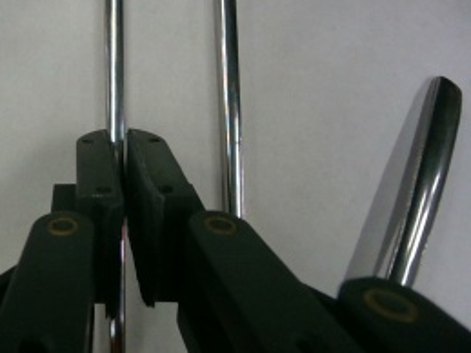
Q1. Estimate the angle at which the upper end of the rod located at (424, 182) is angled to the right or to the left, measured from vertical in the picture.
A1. Right by 12°

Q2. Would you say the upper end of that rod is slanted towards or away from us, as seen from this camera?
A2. Away

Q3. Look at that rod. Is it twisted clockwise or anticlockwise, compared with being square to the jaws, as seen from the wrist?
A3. Clockwise

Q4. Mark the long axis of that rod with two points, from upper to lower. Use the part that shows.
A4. (447, 77) and (402, 284)

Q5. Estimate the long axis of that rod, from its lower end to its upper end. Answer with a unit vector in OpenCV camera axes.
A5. (0.27, -0.95, 0.15)

